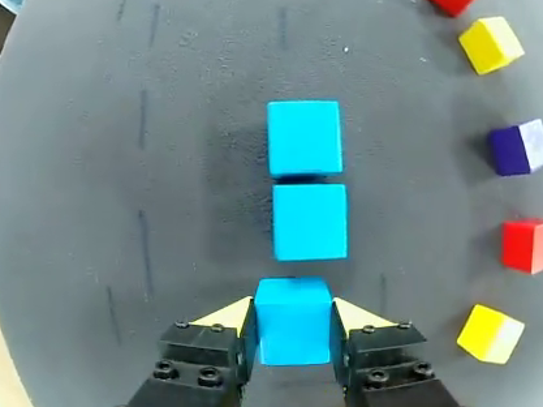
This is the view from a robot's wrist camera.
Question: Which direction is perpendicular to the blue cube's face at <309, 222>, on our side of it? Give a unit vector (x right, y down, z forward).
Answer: x=-0.06, y=0.02, z=-1.00

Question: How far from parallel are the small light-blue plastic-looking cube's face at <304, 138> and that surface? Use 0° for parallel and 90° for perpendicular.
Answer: 0°

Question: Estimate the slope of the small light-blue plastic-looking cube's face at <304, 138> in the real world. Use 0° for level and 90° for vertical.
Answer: 1°

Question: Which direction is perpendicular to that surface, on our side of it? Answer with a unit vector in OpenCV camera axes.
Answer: x=-0.06, y=0.03, z=-1.00

